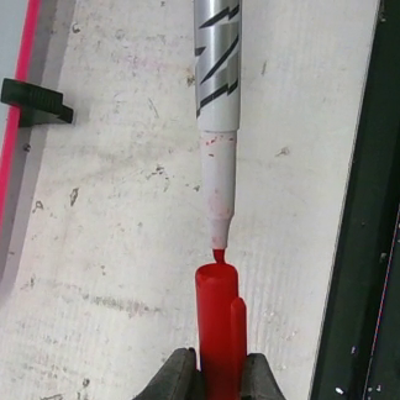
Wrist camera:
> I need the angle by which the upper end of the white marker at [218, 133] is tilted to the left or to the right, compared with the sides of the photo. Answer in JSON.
{"direction": "left", "degrees": 1}
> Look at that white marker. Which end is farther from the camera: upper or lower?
Lower
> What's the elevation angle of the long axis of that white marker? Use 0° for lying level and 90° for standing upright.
32°
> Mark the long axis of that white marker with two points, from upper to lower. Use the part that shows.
[216, 0] and [219, 251]
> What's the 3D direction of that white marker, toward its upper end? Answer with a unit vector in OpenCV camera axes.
[-0.02, -0.95, -0.33]
